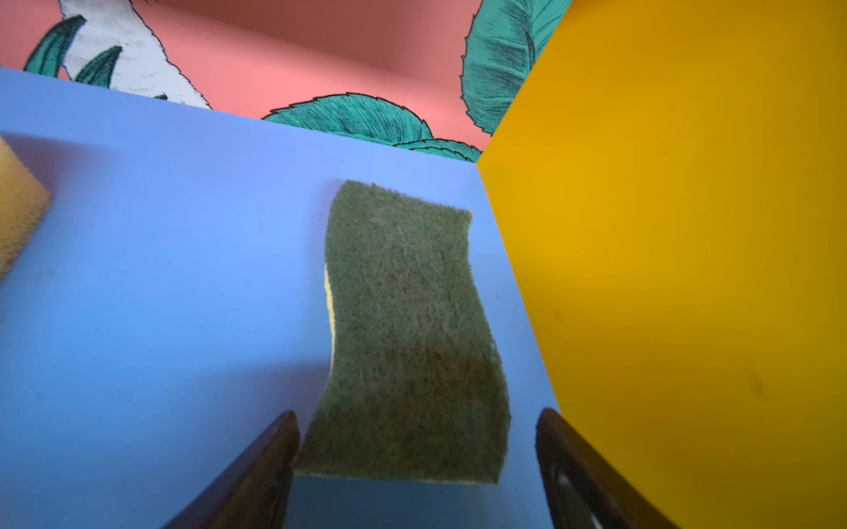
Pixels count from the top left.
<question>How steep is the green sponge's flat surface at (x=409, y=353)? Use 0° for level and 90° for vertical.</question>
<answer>1 degree</answer>
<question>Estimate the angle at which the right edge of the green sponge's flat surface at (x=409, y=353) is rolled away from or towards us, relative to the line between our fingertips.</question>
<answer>17 degrees away from us</answer>
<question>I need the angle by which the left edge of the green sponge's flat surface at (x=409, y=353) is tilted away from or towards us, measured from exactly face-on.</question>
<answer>18 degrees towards us</answer>
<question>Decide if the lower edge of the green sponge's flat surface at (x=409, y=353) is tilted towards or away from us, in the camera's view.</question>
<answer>towards us</answer>
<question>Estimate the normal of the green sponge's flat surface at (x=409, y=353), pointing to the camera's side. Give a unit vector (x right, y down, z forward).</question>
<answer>(0.33, -0.52, -0.79)</answer>
